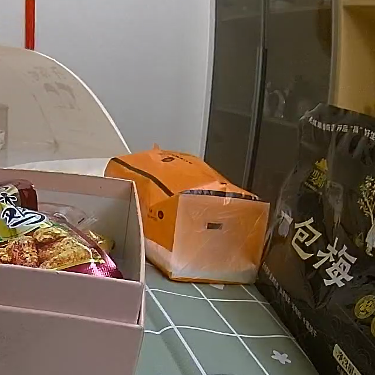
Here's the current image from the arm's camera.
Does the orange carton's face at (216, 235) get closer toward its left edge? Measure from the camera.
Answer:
yes
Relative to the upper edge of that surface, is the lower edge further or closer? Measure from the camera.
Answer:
further
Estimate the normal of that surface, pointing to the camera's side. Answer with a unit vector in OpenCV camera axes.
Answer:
[0.49, 0.19, -0.85]
